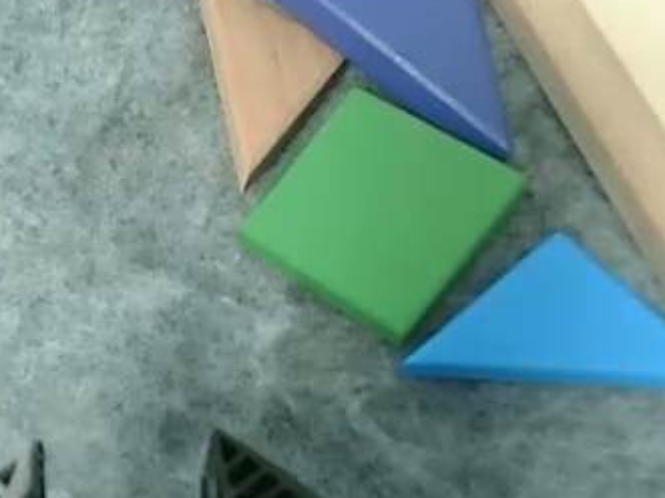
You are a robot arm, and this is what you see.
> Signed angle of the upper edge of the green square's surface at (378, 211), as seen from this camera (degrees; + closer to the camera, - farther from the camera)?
-22
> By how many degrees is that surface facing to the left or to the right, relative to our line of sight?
3° to the right
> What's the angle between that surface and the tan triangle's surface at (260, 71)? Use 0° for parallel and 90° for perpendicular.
4°
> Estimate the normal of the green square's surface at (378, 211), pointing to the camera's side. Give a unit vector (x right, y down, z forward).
[0.01, -0.33, -0.94]
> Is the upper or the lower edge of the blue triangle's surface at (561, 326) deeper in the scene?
the upper edge
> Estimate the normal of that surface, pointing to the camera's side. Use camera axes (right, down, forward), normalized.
[0.05, -0.34, -0.94]
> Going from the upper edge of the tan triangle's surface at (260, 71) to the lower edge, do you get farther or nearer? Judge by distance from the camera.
nearer
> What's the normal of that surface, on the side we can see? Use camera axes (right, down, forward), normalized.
[0.07, -0.30, -0.95]
